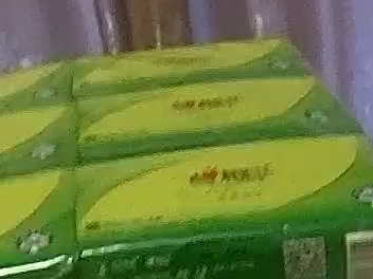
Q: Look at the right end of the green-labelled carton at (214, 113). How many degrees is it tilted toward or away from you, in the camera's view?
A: Away by 6°.
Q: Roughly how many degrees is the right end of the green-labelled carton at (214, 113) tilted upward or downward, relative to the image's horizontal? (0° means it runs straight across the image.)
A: Up by 6°.
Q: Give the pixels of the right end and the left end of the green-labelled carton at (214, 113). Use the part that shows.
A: (354, 103) and (75, 132)
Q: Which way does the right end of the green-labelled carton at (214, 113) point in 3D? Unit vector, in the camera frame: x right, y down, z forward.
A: (0.99, -0.13, 0.07)
